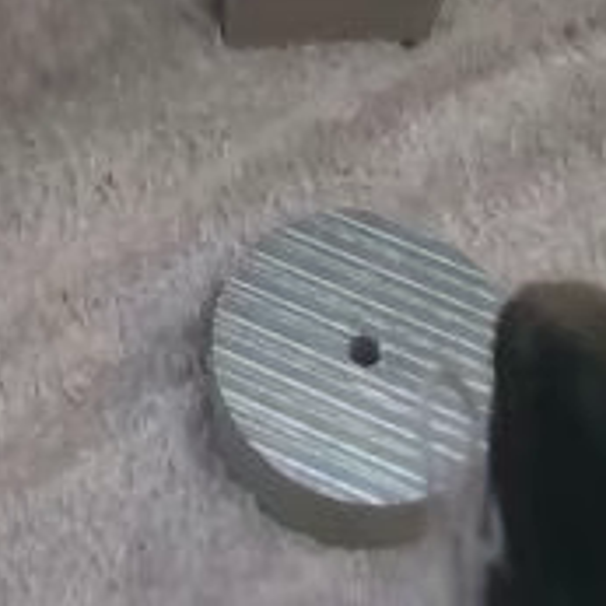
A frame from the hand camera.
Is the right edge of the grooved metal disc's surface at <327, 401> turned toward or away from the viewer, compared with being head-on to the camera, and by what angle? away by 5°
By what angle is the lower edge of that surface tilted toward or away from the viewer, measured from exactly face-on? toward by 16°
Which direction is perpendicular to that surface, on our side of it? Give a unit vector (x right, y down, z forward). [0.07, -0.31, -0.95]
